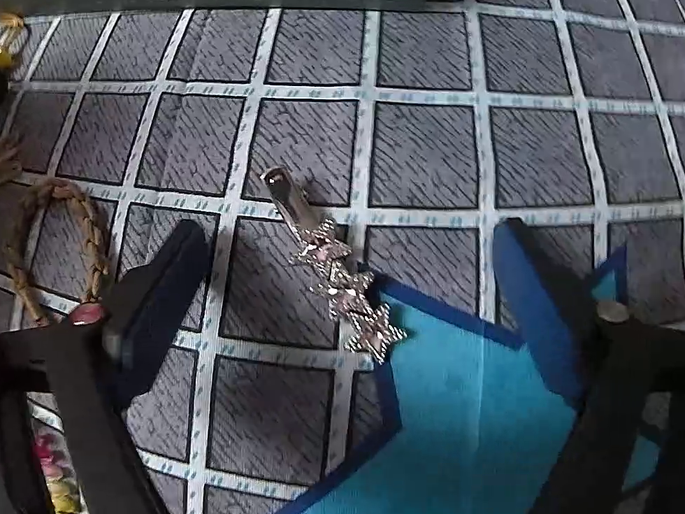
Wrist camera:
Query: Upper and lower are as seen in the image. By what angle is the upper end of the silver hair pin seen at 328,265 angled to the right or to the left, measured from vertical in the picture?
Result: Left by 31°
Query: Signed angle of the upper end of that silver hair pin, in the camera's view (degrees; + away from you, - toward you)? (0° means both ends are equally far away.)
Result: 10
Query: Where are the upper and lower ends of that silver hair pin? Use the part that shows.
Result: 272,167 and 388,359
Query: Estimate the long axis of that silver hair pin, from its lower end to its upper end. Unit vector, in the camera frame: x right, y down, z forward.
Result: (-0.51, -0.85, 0.16)
